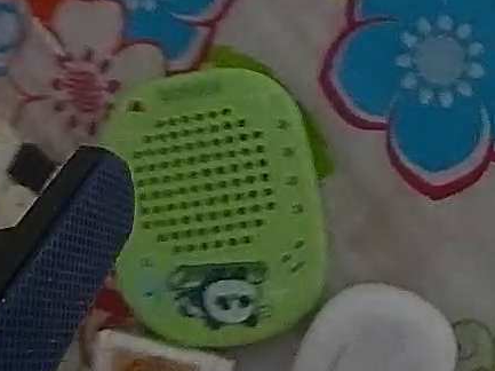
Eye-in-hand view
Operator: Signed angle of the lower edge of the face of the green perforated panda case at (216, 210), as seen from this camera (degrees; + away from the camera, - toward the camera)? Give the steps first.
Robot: Normal (right, down, forward): [-0.22, -0.10, -0.97]
Result: -4
